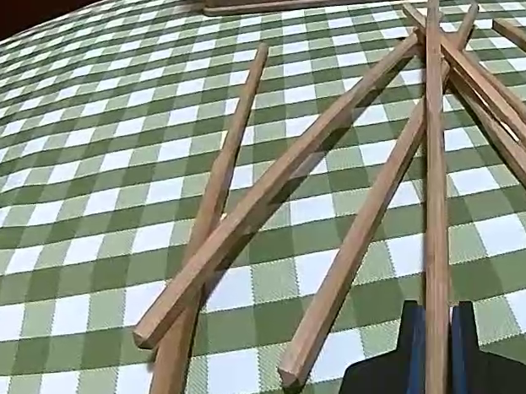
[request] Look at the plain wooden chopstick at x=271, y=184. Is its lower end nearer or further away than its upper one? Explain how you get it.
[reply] Ends: lower x=137, y=344; upper x=418, y=33
Axis, upper to lower (right, down, forward): [-0.52, 0.58, -0.63]
Result: Nearer.
